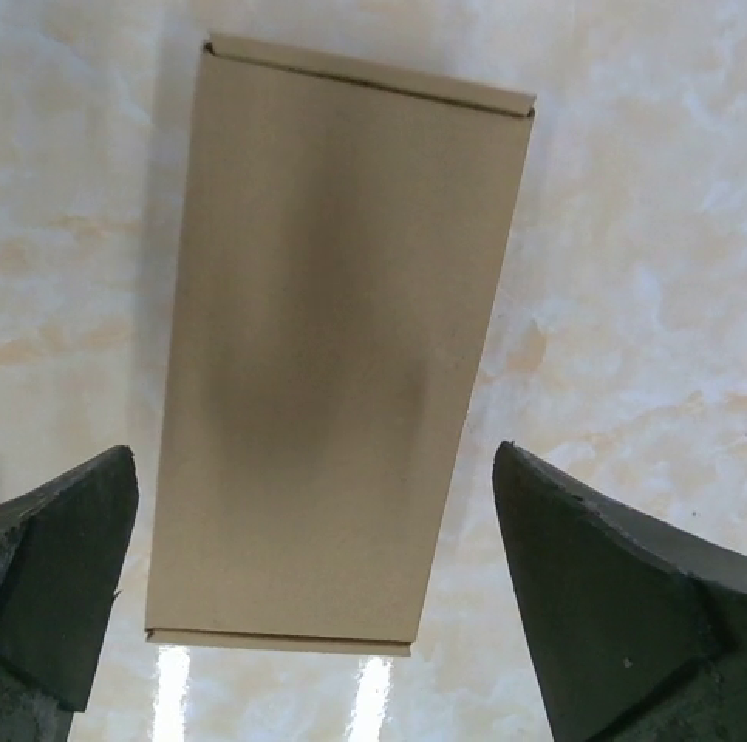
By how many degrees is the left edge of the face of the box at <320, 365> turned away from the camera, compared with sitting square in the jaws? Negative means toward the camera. -6
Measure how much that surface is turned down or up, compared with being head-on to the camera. 13° down
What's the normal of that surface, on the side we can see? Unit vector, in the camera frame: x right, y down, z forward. [0.18, 0.24, -0.95]
